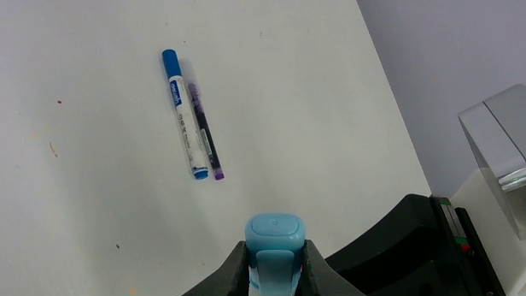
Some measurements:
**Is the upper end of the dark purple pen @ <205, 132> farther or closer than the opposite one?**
Farther.

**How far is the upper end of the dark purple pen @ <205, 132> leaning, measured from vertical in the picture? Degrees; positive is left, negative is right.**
17

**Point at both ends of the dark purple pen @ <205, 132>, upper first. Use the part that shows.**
<190, 82> and <220, 179>

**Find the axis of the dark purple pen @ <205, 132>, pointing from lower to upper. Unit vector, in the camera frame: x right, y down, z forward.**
[-0.30, -0.92, 0.24]

